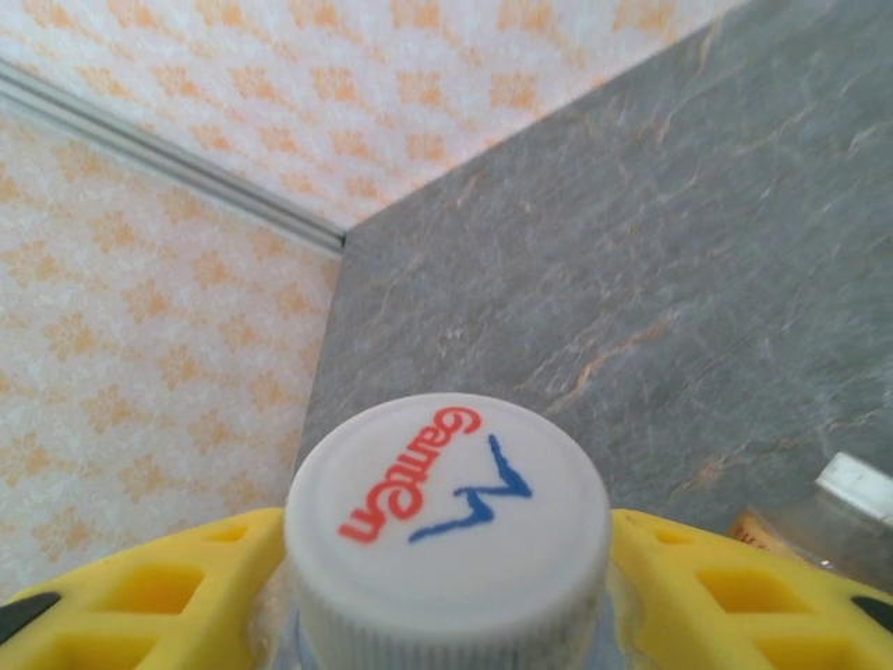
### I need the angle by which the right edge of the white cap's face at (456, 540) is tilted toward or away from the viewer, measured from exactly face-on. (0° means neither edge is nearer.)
0°

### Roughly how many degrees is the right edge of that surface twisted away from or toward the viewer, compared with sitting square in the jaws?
0°

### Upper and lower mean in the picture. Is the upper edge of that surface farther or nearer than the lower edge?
farther

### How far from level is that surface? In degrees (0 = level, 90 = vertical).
54°

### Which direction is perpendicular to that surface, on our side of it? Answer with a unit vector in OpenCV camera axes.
x=-0.01, y=-0.83, z=-0.56

